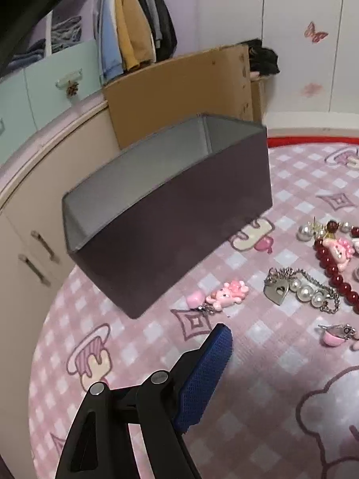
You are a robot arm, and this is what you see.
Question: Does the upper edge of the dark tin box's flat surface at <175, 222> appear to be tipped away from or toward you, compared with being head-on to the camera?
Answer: Toward

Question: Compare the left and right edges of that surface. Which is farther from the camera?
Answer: Right

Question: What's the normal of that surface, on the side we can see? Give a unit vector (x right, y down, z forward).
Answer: (0.48, 0.45, -0.75)

